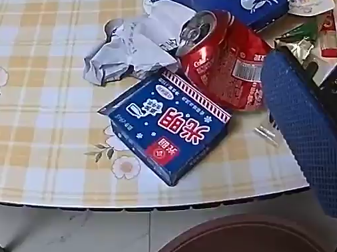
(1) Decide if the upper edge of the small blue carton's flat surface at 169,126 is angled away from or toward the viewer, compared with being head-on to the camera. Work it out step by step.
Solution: Normal (right, down, forward): (0.01, -0.44, -0.90)
Result: Away
